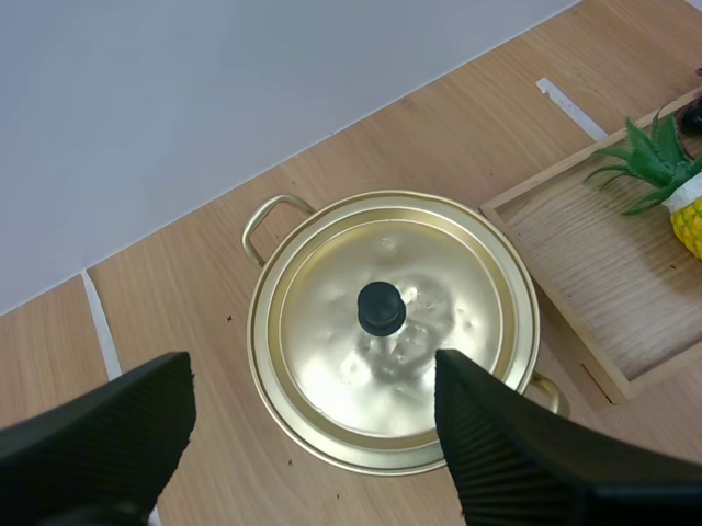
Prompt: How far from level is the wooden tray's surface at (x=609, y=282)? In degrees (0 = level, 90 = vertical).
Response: 0 degrees.

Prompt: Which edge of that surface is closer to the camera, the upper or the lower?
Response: The lower edge.

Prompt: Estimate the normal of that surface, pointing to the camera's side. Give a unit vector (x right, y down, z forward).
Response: x=-0.19, y=-0.38, z=-0.90

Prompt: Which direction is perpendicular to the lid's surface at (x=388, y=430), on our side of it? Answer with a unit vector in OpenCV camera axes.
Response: x=-0.22, y=-0.39, z=-0.89

